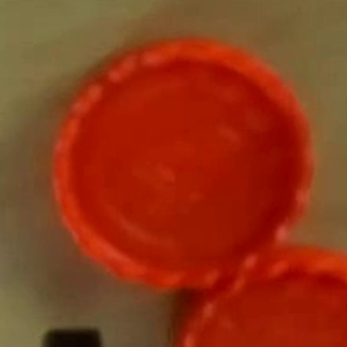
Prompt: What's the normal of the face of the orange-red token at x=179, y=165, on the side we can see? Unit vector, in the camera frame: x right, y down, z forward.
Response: x=0.10, y=0.29, z=-0.95

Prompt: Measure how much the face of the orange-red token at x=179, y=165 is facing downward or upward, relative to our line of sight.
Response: down by 16°

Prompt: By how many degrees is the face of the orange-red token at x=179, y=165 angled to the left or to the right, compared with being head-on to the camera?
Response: right by 6°

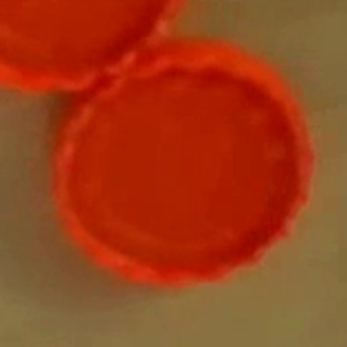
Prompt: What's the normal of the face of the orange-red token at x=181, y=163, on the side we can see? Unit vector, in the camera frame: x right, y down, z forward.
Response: x=0.19, y=0.52, z=-0.83

